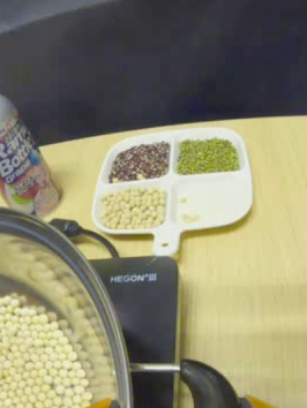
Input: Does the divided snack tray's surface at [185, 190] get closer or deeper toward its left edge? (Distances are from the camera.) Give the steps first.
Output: Normal (right, down, forward): x=-0.26, y=-0.67, z=-0.69
Result: deeper
